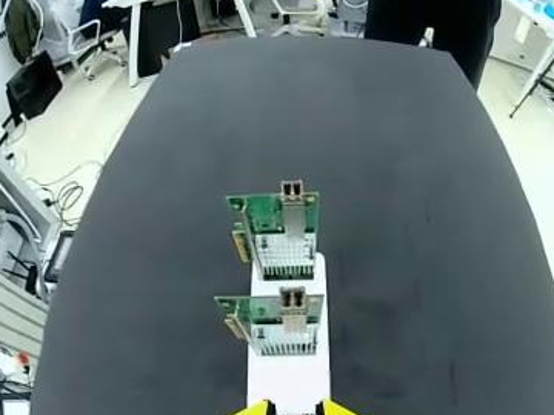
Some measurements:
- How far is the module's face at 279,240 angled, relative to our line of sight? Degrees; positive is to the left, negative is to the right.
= 6
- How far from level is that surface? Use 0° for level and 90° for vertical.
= 88°
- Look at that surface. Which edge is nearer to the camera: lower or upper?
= upper
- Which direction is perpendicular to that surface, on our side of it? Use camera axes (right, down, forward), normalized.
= (-0.06, 0.78, -0.63)
